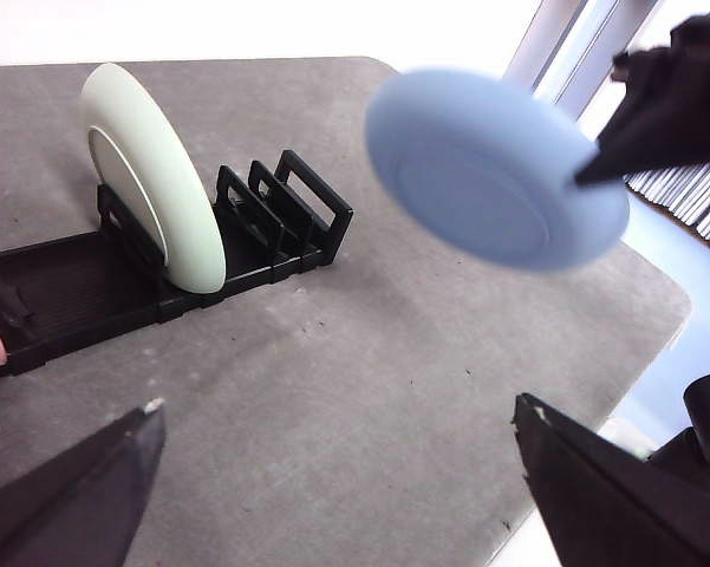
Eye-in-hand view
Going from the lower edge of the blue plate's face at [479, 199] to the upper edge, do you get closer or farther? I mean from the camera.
closer
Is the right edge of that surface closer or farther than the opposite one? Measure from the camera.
closer
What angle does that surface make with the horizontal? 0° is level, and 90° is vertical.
58 degrees
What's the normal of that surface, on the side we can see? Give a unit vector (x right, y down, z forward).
x=-0.56, y=0.77, z=-0.31
